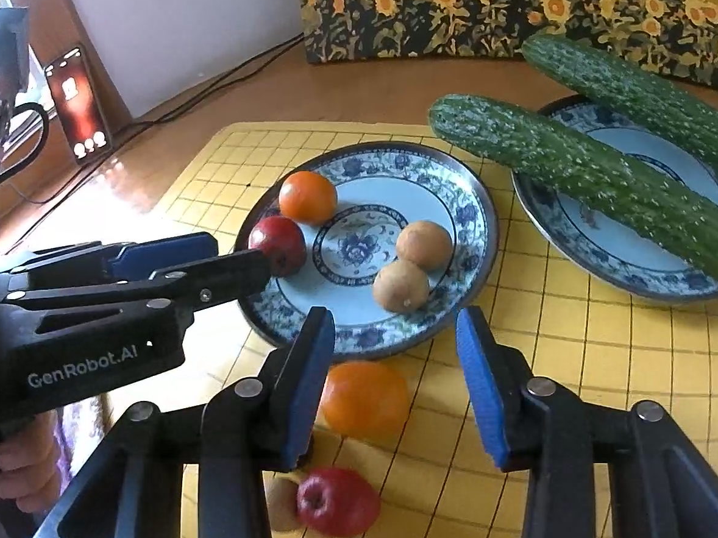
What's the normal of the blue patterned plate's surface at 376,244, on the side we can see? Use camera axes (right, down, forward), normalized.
[-0.27, -0.54, -0.79]
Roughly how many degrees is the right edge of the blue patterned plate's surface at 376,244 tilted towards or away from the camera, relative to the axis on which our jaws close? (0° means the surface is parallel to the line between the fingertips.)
11° towards the camera
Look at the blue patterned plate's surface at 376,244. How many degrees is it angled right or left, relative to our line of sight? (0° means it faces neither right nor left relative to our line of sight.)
17° left
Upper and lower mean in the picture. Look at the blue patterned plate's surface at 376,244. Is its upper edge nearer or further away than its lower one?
further away
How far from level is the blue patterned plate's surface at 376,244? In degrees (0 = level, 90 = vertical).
1°
